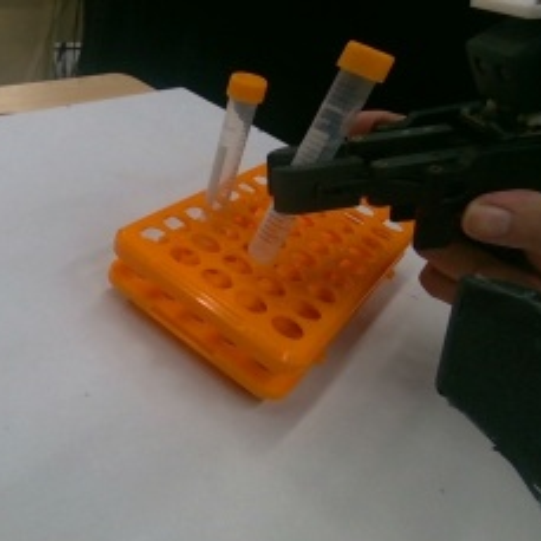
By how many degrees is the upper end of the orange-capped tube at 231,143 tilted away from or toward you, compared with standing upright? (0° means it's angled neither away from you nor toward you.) 0°
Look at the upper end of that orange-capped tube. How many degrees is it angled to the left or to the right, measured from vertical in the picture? right by 16°
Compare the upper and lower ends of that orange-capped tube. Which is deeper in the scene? lower
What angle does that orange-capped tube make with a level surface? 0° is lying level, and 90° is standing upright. 85°
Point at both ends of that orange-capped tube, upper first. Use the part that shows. 250,74 and 213,207
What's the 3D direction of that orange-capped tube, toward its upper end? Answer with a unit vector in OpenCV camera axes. [0.30, -0.79, -0.53]
